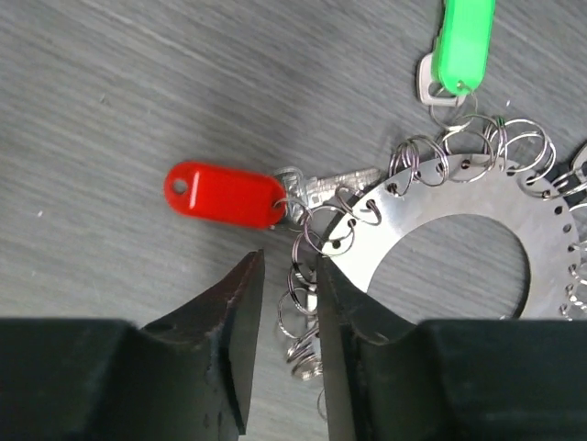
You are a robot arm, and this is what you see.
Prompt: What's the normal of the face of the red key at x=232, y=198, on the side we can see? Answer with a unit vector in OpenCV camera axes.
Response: (0.15, 0.22, -0.96)

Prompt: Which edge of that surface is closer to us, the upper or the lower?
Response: upper

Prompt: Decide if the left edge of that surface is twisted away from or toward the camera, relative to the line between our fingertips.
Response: toward

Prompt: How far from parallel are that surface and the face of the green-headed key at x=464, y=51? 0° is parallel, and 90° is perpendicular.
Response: 3 degrees

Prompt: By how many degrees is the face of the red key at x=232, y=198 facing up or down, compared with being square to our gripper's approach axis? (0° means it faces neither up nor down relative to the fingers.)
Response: 38 degrees up

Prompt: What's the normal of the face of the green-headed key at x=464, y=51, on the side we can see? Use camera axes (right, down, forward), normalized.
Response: (0.18, 0.26, -0.95)

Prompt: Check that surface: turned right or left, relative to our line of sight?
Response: right

